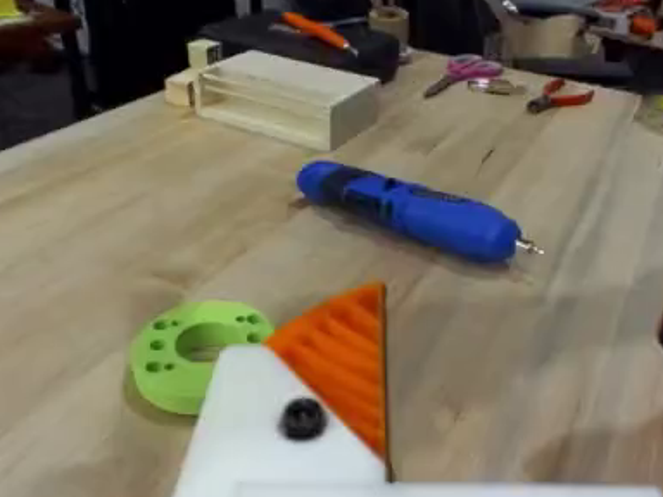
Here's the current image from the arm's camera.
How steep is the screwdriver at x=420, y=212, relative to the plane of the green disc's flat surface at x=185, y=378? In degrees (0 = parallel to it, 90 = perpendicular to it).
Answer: 1°
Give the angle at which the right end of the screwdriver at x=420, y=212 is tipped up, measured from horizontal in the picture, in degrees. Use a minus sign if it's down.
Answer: -18
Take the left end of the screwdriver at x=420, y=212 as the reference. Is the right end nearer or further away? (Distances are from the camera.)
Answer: nearer
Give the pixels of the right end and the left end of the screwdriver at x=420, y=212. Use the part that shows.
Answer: x=543, y=252 and x=298, y=173
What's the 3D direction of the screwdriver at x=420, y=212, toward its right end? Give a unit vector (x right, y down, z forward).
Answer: [0.81, 0.31, -0.50]
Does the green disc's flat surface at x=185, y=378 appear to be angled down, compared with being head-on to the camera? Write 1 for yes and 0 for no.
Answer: 0
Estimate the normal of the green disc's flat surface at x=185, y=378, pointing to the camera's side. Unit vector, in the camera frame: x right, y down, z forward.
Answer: [0.01, -0.84, -0.54]
